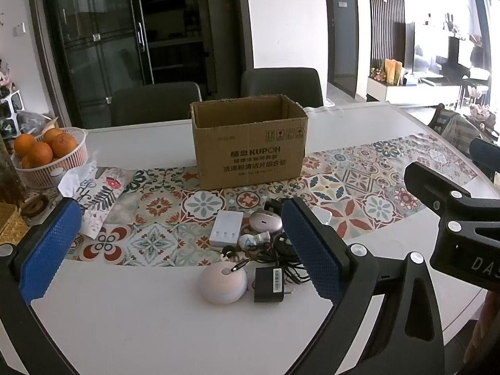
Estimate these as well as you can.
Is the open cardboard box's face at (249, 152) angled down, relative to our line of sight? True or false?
true
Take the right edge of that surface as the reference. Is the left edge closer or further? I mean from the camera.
closer
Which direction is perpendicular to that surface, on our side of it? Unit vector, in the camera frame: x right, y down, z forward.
(0.22, 0.65, -0.73)
